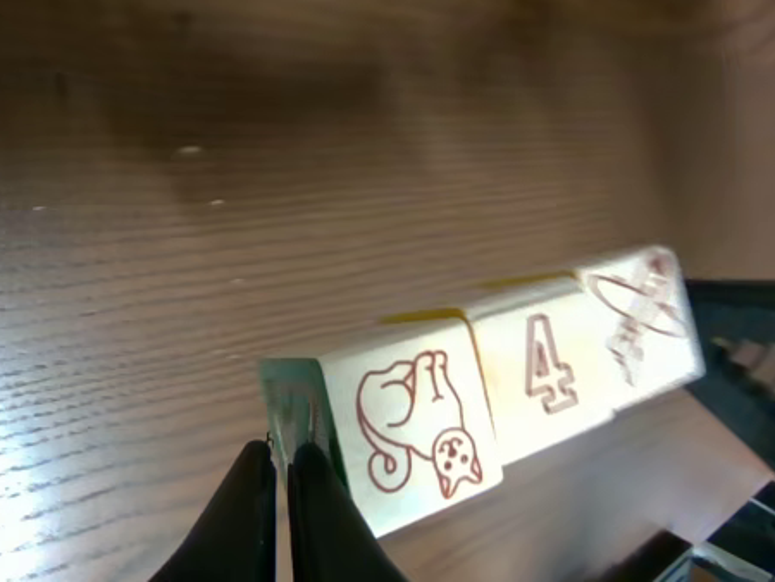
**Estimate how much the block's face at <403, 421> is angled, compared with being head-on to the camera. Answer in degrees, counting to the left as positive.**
-36

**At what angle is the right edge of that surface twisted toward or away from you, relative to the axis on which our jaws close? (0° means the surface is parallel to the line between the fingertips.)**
Away by 23 degrees

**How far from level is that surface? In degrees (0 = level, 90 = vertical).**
19 degrees

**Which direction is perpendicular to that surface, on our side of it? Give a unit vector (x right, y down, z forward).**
x=0.55, y=0.00, z=-0.83

